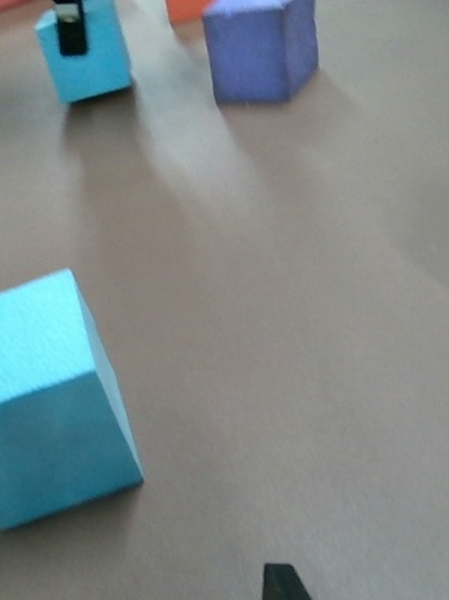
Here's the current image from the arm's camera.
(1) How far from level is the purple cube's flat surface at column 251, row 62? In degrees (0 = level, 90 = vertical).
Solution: 86°
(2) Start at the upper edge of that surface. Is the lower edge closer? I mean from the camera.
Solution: No
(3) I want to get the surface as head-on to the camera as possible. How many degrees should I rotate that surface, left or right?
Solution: Turn it 24° right
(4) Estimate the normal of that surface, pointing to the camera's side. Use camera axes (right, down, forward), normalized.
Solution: (-0.40, 0.69, -0.60)
